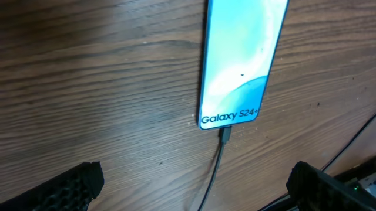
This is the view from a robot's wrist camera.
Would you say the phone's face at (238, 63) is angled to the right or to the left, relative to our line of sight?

to the right

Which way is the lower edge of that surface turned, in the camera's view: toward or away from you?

away from me

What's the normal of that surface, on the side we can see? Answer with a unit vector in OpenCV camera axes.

x=0.32, y=0.49, z=-0.81

